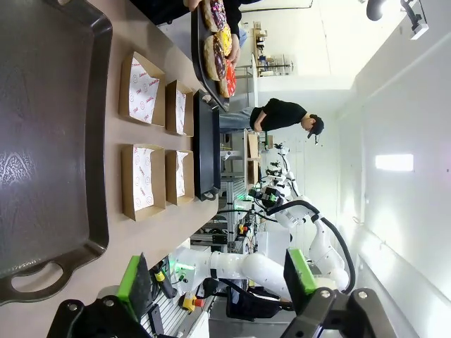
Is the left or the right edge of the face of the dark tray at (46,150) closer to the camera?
the left edge
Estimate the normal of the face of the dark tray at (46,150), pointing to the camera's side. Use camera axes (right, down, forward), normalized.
[0.97, -0.02, -0.23]
